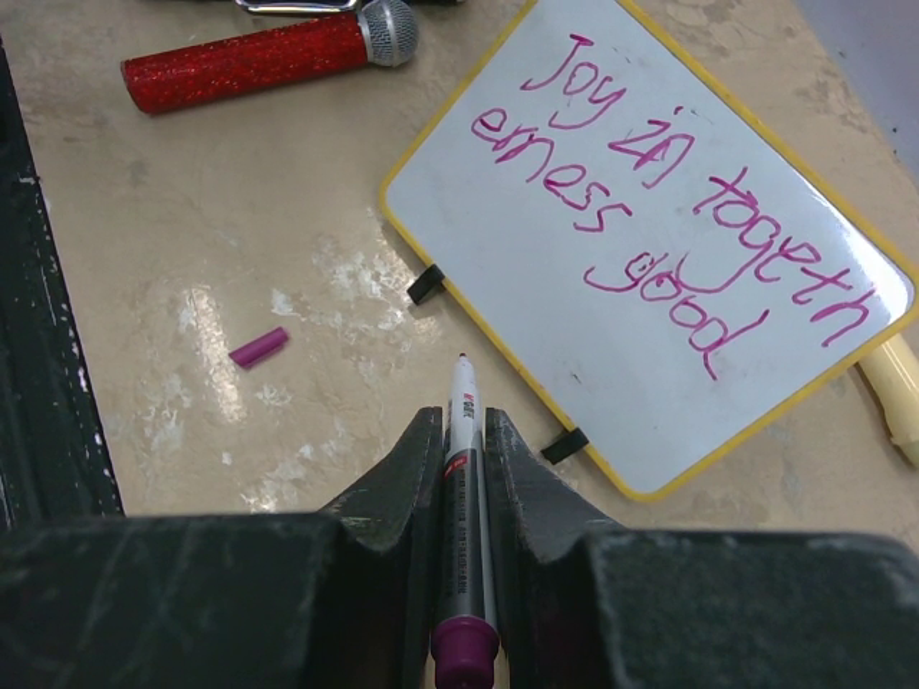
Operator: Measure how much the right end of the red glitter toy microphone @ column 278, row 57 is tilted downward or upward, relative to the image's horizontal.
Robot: 12° up.
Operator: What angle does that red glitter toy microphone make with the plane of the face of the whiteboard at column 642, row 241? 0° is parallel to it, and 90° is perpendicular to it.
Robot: 32°.
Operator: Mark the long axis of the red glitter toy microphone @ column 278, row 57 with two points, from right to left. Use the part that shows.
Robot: column 417, row 27 and column 128, row 91
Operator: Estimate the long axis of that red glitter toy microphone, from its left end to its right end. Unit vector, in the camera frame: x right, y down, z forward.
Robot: (0.95, -0.28, 0.11)
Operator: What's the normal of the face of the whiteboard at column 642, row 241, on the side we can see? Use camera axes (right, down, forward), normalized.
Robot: (-0.41, 0.11, -0.90)
